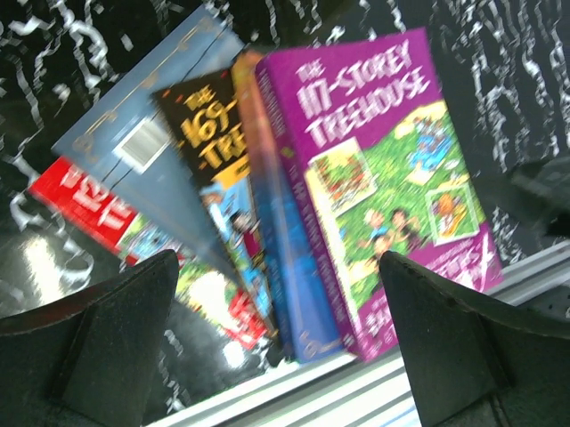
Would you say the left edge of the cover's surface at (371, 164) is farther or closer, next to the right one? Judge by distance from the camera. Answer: closer
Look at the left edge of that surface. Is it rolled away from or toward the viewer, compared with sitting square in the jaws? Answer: toward
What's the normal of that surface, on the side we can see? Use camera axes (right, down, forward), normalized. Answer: x=0.39, y=-0.06, z=-0.92
